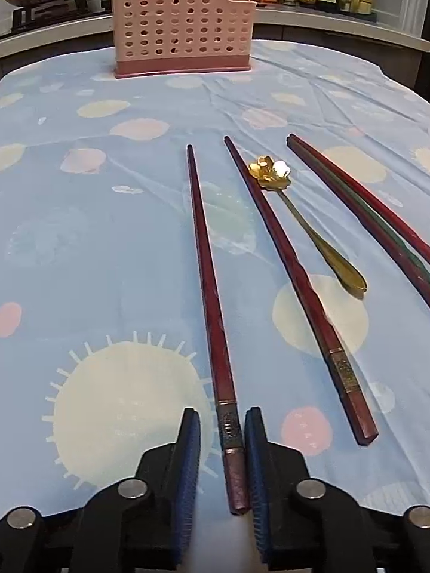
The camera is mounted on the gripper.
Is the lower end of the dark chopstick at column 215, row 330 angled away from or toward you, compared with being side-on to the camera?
Toward me
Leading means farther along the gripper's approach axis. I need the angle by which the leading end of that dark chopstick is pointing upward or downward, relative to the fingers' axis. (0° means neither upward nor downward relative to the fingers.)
38 degrees upward
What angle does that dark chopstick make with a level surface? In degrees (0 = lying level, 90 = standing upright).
0 degrees
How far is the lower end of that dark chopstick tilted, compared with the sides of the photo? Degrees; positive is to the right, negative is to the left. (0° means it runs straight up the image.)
8
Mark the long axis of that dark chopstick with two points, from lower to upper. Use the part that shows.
column 242, row 514 and column 189, row 145
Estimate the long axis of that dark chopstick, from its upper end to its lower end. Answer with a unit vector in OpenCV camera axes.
x=0.11, y=0.73, z=-0.67
